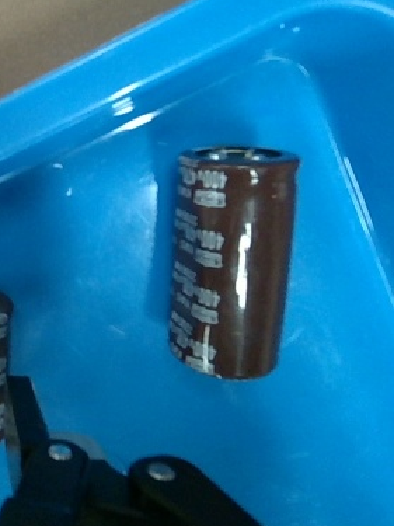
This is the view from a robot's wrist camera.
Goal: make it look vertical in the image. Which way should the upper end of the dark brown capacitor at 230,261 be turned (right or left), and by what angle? turn it left by 4 degrees
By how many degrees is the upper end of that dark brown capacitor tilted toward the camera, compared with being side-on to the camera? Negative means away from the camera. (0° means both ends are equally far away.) 21
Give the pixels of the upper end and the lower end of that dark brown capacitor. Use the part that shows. 238,147 and 221,377
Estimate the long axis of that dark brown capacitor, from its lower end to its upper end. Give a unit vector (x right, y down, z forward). (0.06, -0.93, -0.35)
